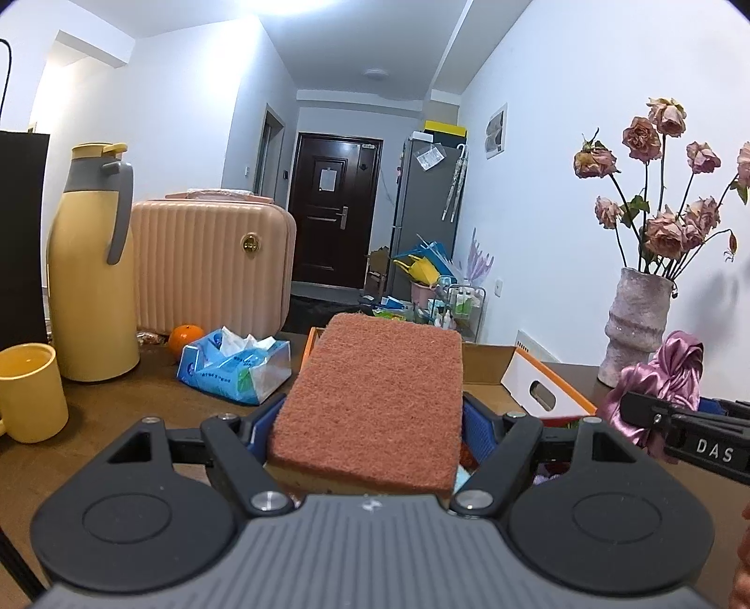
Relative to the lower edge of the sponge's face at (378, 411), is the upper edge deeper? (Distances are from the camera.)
Yes
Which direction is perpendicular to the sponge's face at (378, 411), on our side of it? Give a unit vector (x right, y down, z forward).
[0.05, -0.84, -0.55]
